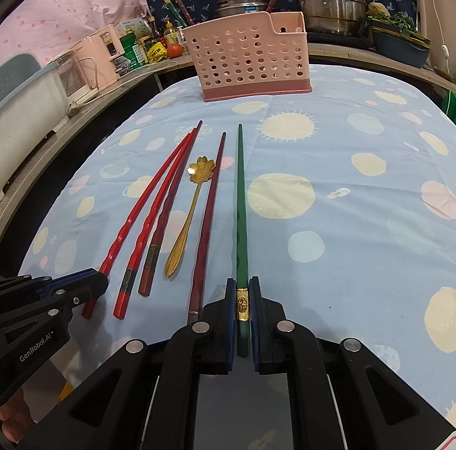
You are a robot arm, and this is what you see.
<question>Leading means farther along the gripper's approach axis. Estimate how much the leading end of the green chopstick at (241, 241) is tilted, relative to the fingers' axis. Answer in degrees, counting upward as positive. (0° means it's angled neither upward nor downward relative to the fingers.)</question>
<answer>38</answer>
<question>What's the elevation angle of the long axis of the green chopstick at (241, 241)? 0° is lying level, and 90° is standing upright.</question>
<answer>3°</answer>
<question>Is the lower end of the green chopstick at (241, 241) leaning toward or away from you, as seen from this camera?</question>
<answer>toward</answer>
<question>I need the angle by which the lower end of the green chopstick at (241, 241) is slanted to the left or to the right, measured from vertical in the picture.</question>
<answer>right by 1°</answer>
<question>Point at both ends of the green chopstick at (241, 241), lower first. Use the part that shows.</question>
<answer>(243, 357) and (240, 124)</answer>
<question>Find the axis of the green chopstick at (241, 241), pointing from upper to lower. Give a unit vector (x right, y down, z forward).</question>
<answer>x=-0.03, y=0.78, z=-0.63</answer>
